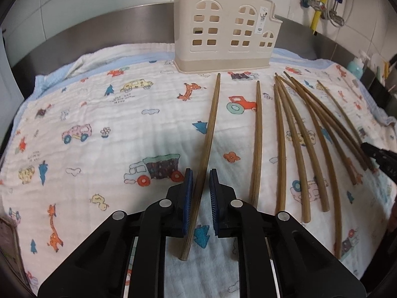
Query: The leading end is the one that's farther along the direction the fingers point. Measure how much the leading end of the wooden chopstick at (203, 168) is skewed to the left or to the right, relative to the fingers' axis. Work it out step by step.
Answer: Ends: upper (220, 73); lower (184, 260)
Axis, lower to upper (right, down, forward): x=0.18, y=-0.83, z=0.53
Fingers: x=0.01, y=-0.35, z=0.94
Result: Right by 13 deg
